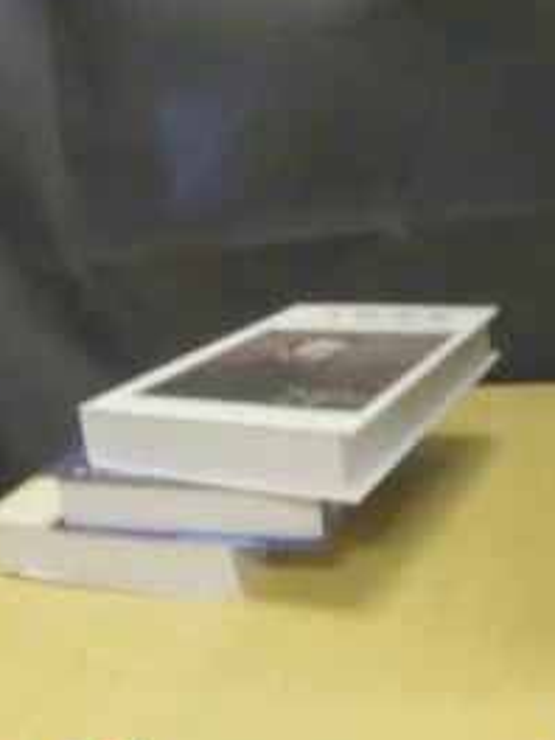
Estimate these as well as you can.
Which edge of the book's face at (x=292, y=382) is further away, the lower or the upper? the upper edge
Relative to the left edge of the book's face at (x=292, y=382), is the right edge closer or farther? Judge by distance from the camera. closer
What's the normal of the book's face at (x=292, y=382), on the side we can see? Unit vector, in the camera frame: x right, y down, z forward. (-0.10, -0.95, -0.30)
